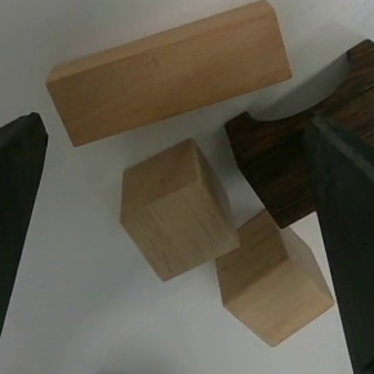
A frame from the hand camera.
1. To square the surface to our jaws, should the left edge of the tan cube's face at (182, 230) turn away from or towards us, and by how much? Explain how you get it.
Normal (right, down, forward): [0.08, 0.54, -0.84]
Line between the fingertips: [1.00, -0.01, -0.01]
Result: turn it 5° away from us
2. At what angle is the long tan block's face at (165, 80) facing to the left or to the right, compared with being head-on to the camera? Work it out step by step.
Normal (right, down, forward): [0.07, 0.54, -0.84]
Result: 2° to the right
